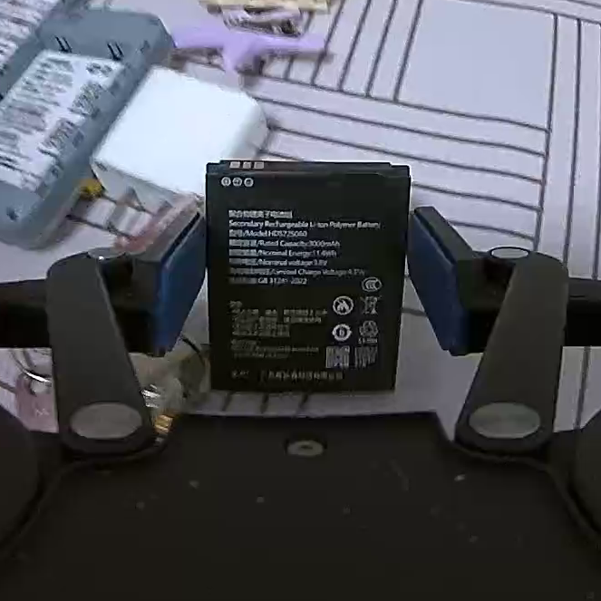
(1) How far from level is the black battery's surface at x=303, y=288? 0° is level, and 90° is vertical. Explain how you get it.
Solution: Normal (right, down, forward): x=0.00, y=0.37, z=-0.93
Up: x=-0.05, y=-0.38, z=-0.92
Result: 44°.
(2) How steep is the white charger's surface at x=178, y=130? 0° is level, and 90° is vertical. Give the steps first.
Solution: Normal (right, down, forward): x=-0.07, y=-0.37, z=-0.93
Up: x=-0.05, y=-0.38, z=-0.92
Result: 1°.
